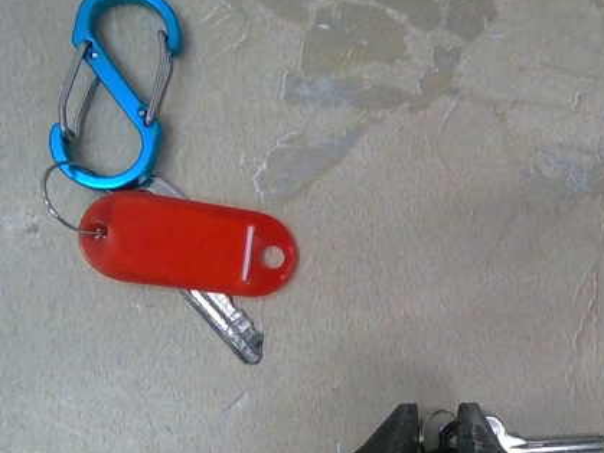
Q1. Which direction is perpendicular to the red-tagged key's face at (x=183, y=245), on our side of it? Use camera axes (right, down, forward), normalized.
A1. [0.10, -0.19, -0.98]

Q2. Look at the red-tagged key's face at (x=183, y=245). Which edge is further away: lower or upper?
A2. The upper edge.

